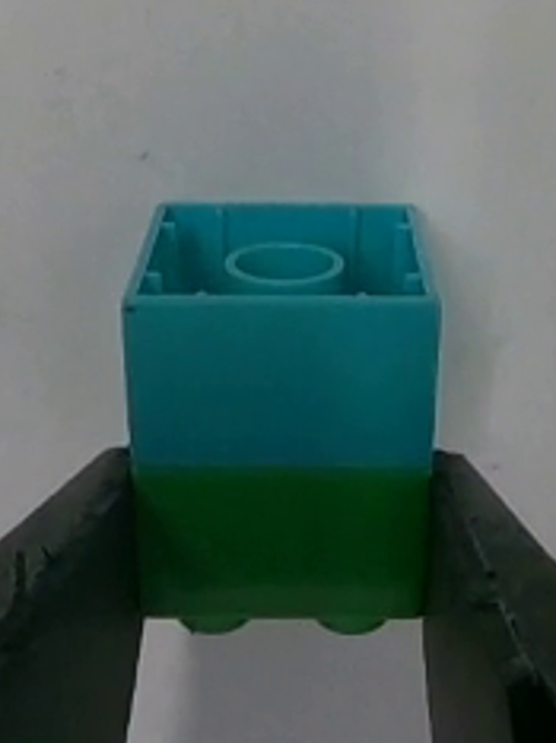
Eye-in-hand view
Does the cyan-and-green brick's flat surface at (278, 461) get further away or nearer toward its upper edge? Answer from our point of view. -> nearer
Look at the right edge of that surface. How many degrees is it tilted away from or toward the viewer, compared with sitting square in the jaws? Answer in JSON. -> {"direction": "away", "degrees": 2}
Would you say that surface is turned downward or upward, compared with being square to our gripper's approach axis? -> up
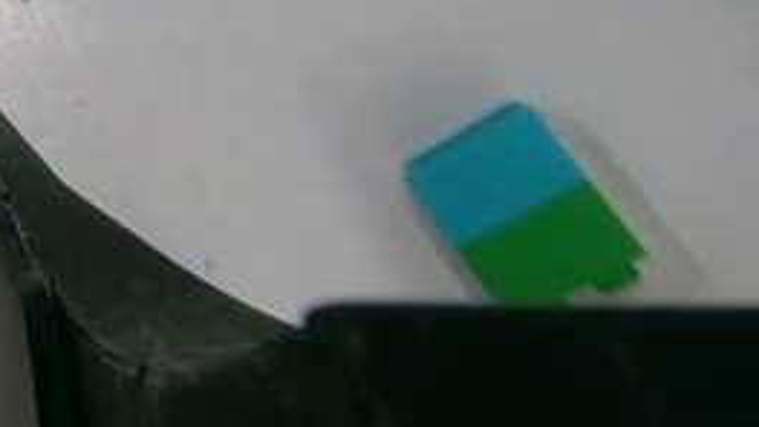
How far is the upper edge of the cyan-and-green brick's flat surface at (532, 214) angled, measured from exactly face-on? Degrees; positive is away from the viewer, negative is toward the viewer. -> -7
